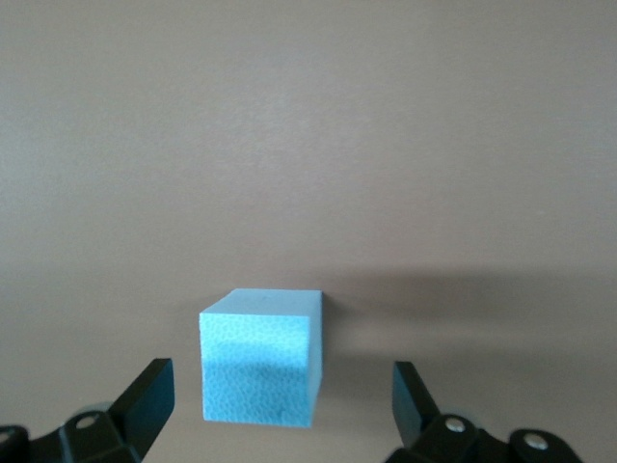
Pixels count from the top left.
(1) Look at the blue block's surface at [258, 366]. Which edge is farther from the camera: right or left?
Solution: Left
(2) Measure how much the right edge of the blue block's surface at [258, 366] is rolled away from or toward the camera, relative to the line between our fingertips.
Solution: 8 deg toward
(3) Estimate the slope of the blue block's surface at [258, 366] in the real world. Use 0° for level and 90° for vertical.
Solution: 3 deg
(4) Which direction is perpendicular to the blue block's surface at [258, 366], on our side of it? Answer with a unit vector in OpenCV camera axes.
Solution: (-0.14, 0.03, -0.99)
